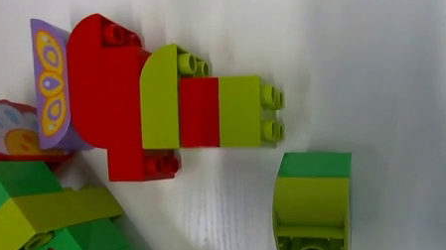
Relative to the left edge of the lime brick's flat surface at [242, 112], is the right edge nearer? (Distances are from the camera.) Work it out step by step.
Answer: Normal (right, down, forward): [-0.34, -0.09, -0.94]
Result: yes
